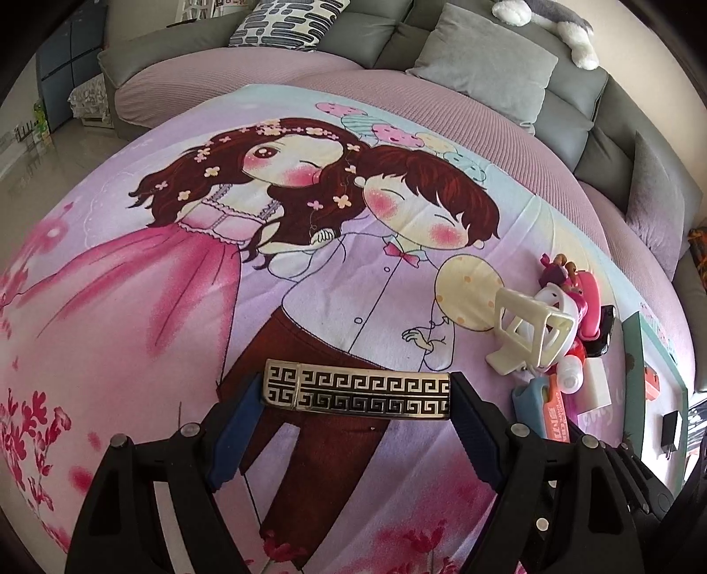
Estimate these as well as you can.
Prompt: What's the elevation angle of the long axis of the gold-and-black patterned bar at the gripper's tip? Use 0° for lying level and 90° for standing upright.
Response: 14 degrees

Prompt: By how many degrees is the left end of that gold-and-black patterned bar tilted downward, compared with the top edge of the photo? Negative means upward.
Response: -6

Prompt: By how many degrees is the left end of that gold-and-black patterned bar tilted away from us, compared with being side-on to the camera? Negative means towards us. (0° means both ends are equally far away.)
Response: 2

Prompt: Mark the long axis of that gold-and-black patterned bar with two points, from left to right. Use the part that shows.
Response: column 263, row 380 and column 450, row 399

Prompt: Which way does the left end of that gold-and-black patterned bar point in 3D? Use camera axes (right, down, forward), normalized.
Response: (-0.99, -0.08, 0.07)

